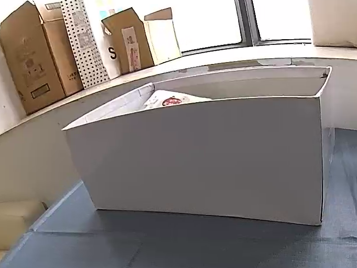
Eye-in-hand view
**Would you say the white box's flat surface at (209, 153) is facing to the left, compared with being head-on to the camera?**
Yes

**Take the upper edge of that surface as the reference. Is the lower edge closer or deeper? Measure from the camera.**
Deeper

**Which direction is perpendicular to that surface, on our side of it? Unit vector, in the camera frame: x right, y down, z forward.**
x=-0.46, y=0.38, z=-0.80

